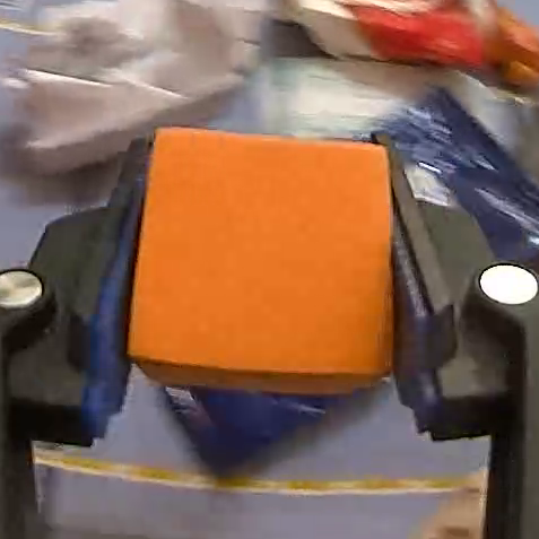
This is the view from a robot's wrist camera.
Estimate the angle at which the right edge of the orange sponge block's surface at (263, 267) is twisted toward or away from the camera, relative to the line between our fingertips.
Away from the camera by 2 degrees

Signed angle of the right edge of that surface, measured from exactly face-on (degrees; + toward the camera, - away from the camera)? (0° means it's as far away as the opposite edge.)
-2

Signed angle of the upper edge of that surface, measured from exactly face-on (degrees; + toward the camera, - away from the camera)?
-17

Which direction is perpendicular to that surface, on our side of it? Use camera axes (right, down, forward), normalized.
x=0.05, y=-0.29, z=-0.95

